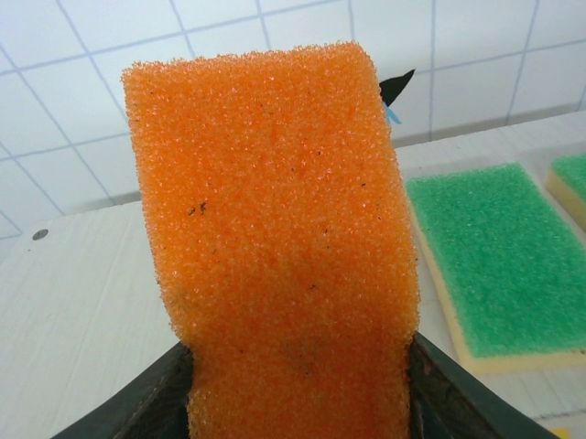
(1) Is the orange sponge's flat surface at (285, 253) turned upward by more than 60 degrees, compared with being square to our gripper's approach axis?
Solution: no
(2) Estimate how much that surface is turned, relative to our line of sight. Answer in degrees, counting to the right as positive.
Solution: -3
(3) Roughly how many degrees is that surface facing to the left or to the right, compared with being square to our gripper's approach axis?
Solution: 1 degree left
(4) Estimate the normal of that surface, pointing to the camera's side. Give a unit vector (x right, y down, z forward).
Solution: x=-0.04, y=-0.17, z=-0.99
